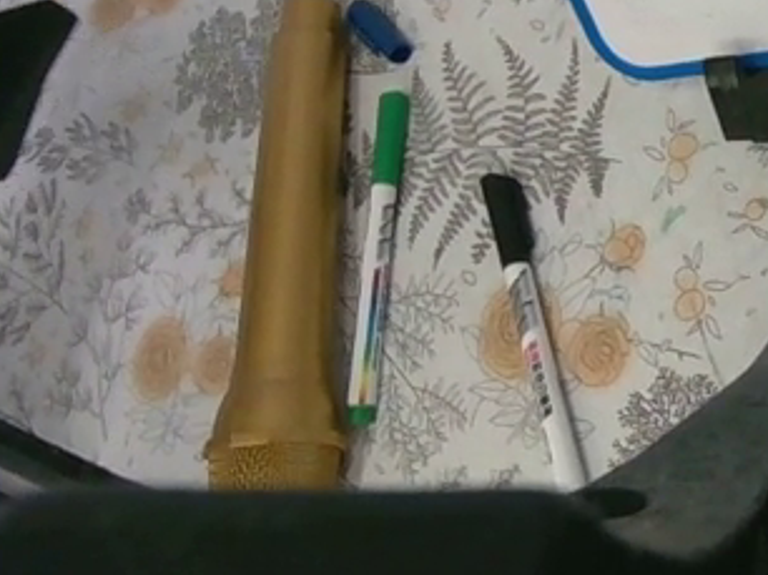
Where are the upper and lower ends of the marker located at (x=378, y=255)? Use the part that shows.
(x=395, y=90) and (x=360, y=425)
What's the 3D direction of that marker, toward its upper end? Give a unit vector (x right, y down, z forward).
(0.07, -0.99, 0.16)
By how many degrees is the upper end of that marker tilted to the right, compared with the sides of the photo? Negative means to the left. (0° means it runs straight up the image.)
6
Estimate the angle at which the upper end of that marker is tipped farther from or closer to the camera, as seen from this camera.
Farther from the camera by 11°
